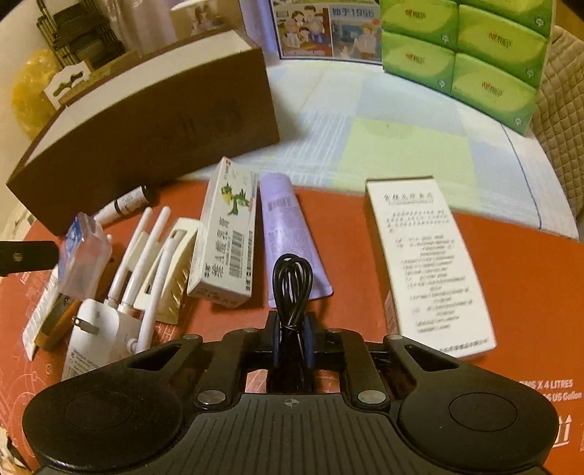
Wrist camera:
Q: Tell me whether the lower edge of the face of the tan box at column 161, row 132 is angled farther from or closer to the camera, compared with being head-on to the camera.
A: Farther
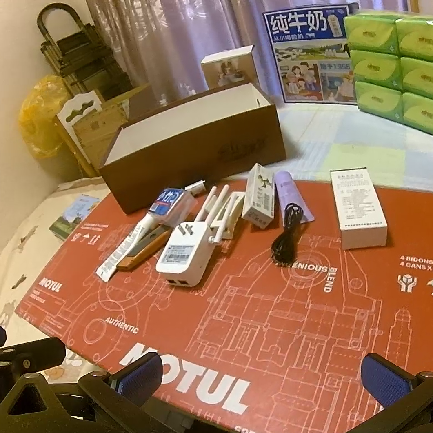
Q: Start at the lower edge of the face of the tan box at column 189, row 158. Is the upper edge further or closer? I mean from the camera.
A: Closer
